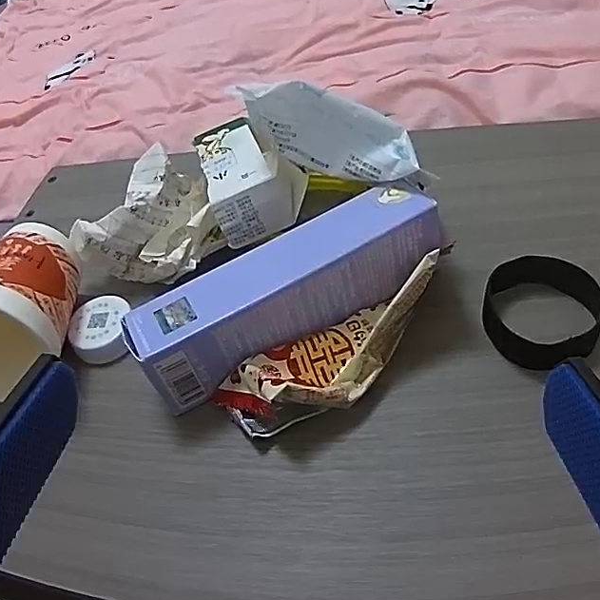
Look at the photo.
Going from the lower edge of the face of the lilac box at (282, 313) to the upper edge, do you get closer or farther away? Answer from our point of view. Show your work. Normal (right, down, forward): (0.47, 0.55, -0.69)
Result: closer
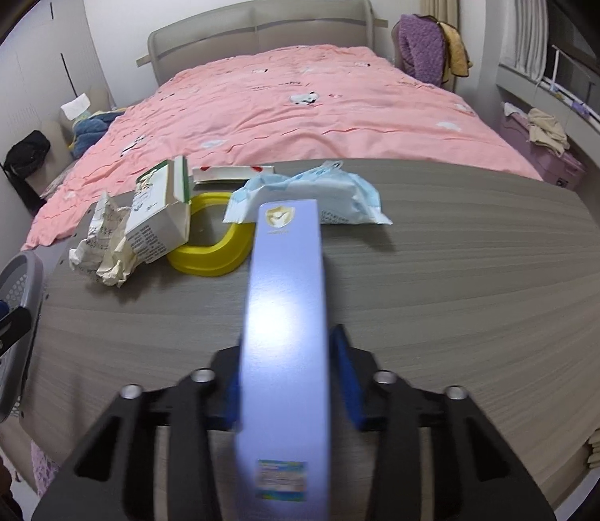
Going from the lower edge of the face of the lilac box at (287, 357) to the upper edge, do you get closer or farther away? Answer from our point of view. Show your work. Normal (right, down, forward): (-0.07, -0.56, -0.83)
Result: farther away
